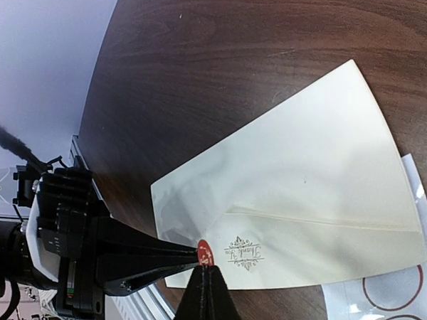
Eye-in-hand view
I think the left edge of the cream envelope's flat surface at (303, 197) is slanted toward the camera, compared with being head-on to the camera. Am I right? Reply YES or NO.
NO
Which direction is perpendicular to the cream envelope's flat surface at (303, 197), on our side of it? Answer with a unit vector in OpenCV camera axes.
x=-0.72, y=-0.07, z=-0.69
